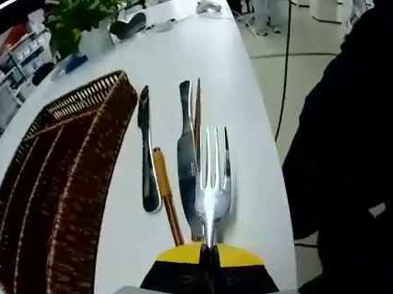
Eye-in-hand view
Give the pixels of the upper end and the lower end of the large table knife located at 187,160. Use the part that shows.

185,80 and 191,240

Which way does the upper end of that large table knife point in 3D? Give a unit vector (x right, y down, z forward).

[-0.06, -0.74, 0.67]

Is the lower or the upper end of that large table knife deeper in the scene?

The upper end

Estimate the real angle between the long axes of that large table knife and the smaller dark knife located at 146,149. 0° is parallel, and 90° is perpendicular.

11°

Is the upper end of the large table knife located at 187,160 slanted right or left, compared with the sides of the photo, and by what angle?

Left by 2°

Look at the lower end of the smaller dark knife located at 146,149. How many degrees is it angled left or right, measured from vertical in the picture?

Right by 5°

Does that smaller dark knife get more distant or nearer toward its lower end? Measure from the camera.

Nearer

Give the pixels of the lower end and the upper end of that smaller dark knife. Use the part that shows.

154,212 and 143,86

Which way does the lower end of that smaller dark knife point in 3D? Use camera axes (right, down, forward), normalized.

[0.24, 0.72, -0.66]

